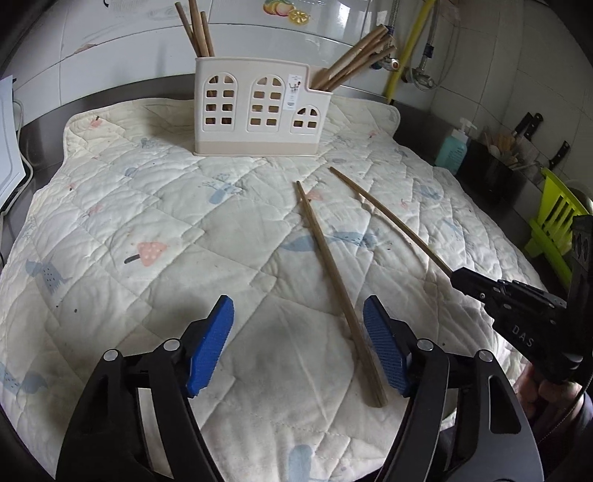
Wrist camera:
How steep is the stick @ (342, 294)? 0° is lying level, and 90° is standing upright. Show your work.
Ends: upper (296, 181); lower (383, 406)
Axis, lower to upper (right, down, forward): [-0.22, -0.72, 0.66]
Up: [0.17, -0.70, -0.69]
Result: 1 deg.
